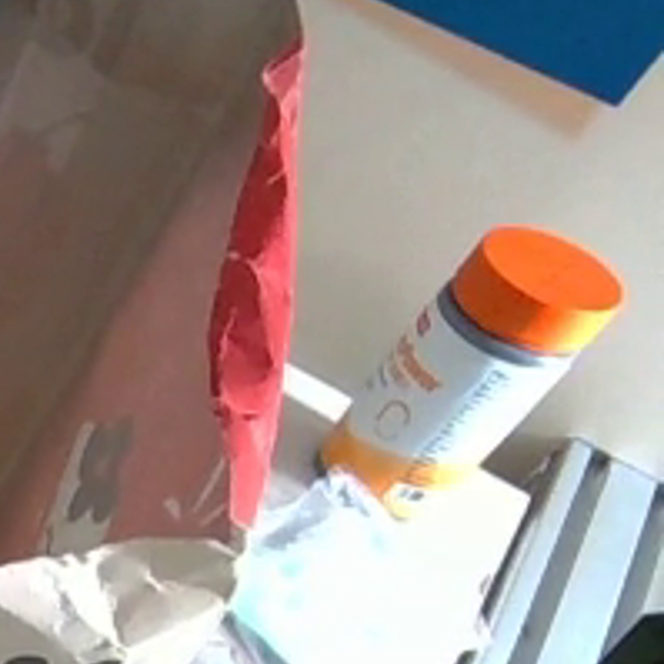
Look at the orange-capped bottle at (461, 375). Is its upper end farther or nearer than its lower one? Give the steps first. Ends: upper (575, 247); lower (360, 491)
Axis, lower to upper (right, down, forward): [0.49, -0.75, -0.45]
Result: Nearer.
